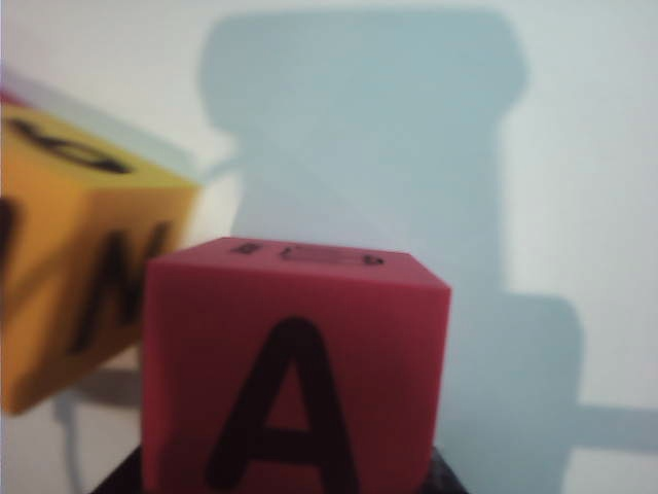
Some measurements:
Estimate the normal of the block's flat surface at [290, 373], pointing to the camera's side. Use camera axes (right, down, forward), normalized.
x=0.00, y=0.14, z=-0.99
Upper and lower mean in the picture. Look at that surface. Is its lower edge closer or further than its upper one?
further
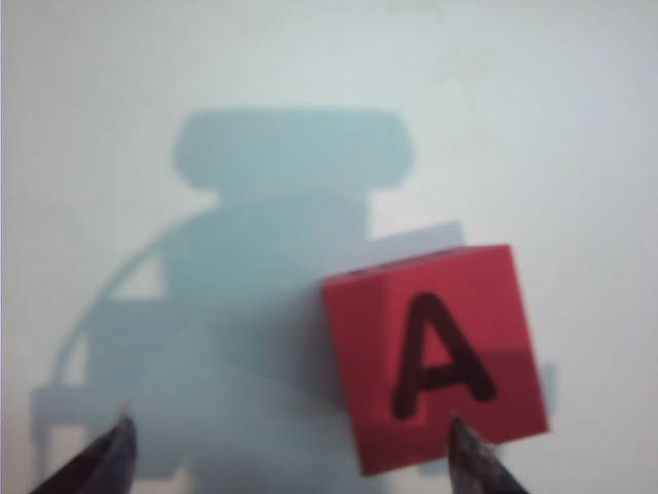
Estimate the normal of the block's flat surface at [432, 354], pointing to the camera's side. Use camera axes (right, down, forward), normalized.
x=0.02, y=0.00, z=-1.00
